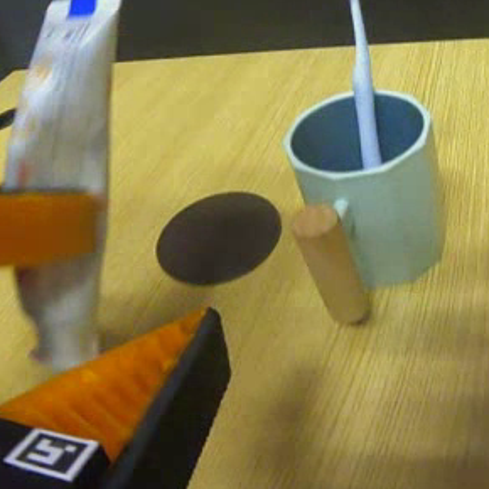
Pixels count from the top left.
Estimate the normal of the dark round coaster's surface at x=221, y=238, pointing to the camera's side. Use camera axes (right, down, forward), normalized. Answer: [-0.35, -0.63, -0.69]
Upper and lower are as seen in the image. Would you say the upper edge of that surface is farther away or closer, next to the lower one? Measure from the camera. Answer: Farther away
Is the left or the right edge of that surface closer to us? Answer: The right edge
